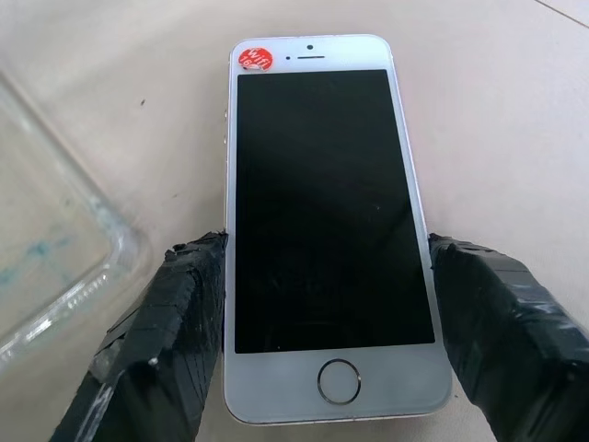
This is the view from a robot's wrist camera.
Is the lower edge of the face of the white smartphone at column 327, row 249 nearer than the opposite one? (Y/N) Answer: Y
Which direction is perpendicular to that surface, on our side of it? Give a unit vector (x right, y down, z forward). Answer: (0.00, -0.38, -0.93)
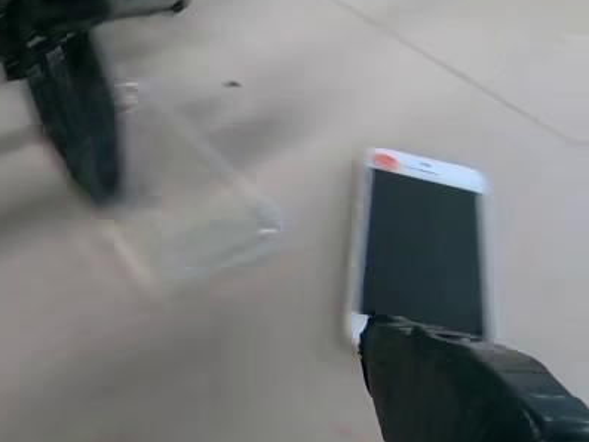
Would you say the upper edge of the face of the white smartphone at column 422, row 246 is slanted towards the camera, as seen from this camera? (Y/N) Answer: N
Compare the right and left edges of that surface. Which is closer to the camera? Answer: The left edge.
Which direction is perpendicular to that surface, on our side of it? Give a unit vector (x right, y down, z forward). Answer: (0.23, -0.67, -0.71)
